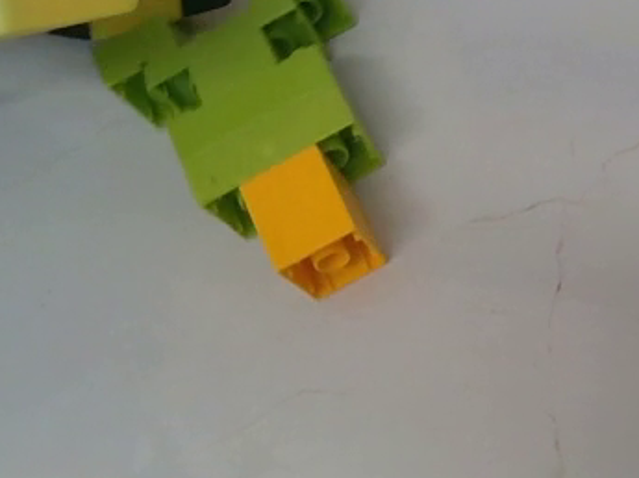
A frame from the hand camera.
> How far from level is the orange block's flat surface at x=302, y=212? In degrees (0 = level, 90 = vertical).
1°
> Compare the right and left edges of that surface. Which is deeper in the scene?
The left edge
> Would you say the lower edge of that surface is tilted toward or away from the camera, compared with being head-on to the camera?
Toward the camera
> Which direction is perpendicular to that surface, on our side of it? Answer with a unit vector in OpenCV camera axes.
x=-0.43, y=-0.37, z=-0.82
